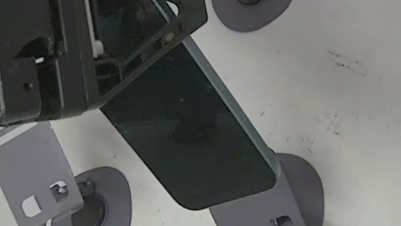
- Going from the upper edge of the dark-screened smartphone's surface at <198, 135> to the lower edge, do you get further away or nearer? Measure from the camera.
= further away
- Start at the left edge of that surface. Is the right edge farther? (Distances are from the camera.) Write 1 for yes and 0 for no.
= 0
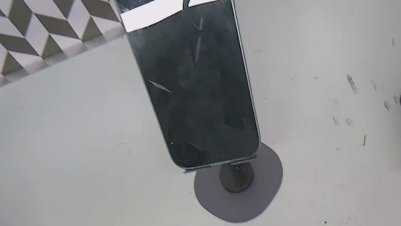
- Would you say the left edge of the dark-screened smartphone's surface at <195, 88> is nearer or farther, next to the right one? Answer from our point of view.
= farther
